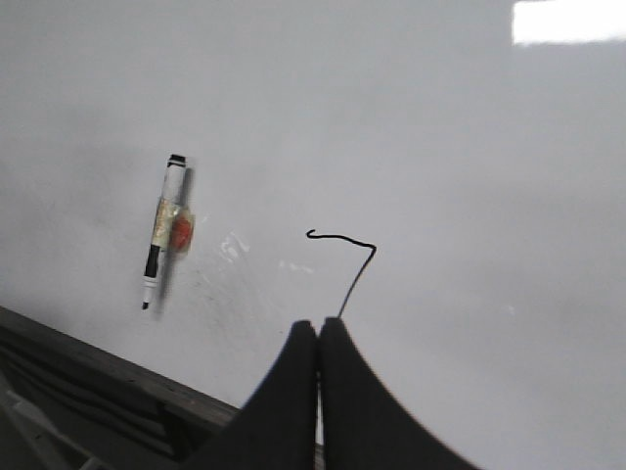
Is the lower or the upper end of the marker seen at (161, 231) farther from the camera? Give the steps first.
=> Ends: upper (180, 155); lower (142, 308)
Axis, lower to upper (right, down, forward): (0.26, -0.96, -0.12)
Result: The lower end
